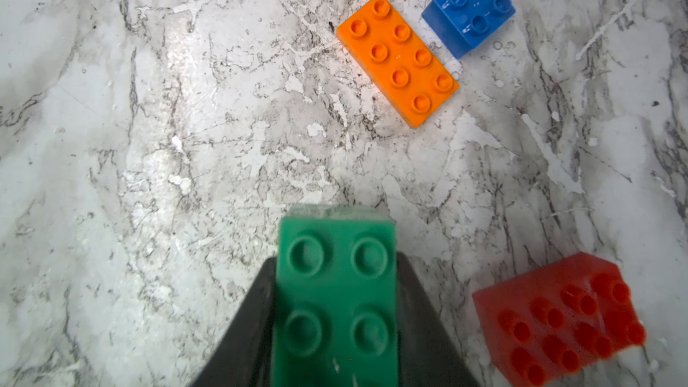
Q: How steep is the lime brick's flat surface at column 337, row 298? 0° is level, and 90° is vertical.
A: 5 degrees
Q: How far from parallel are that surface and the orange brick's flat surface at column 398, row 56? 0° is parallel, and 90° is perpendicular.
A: 6 degrees
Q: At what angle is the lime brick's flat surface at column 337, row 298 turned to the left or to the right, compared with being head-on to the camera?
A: 2 degrees left
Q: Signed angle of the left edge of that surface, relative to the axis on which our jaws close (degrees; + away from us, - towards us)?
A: 2
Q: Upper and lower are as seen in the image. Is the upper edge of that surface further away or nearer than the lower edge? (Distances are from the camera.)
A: Nearer
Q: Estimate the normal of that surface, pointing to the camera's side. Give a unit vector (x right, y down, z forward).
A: x=0.00, y=0.09, z=-1.00
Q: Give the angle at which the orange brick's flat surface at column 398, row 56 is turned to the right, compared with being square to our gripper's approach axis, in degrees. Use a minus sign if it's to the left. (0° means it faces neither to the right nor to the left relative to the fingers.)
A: 4
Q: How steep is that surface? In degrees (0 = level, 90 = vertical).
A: 0 degrees
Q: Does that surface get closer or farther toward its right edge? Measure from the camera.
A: Farther
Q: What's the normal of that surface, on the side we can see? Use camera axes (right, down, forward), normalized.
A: x=0.09, y=0.11, z=-0.99
